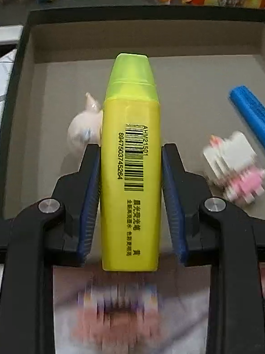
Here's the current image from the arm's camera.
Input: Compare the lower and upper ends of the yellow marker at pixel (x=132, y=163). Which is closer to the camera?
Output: Lower.
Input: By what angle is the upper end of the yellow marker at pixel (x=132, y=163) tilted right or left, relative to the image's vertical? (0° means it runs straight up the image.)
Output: 0 degrees.
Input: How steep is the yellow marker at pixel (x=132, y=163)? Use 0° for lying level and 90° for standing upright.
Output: 10 degrees.
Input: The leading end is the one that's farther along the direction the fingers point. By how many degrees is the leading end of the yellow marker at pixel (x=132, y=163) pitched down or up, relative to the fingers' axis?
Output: 41 degrees up.
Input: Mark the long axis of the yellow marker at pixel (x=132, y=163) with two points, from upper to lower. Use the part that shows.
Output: (x=131, y=53) and (x=132, y=271)
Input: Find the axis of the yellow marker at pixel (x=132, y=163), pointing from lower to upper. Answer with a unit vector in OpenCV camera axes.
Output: x=0.00, y=-0.97, z=0.25
